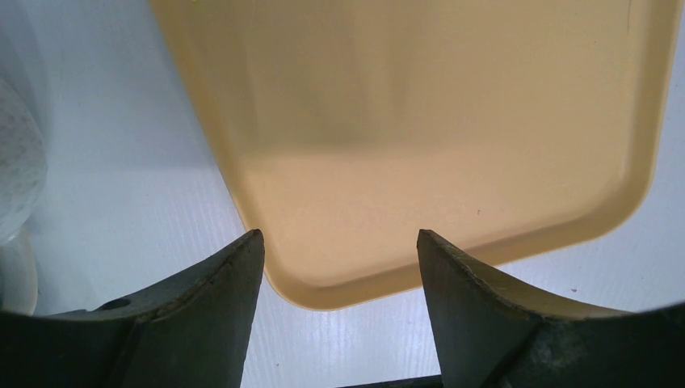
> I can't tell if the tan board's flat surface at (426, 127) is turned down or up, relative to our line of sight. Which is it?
Down.
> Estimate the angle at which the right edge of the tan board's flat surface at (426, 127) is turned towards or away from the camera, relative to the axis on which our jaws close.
6° away.
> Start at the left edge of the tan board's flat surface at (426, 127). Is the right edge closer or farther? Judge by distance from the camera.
Farther.
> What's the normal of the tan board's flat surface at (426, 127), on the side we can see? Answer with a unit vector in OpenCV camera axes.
[0.09, 0.42, -0.90]
